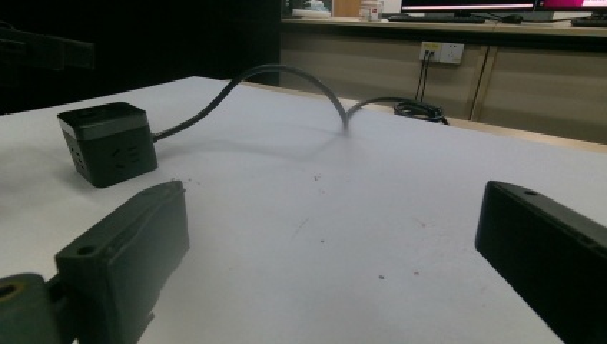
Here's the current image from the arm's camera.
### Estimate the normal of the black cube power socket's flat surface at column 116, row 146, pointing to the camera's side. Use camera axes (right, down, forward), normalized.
x=0.69, y=0.32, z=-0.65

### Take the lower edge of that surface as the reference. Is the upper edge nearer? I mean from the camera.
yes

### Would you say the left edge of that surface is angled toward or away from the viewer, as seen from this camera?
toward

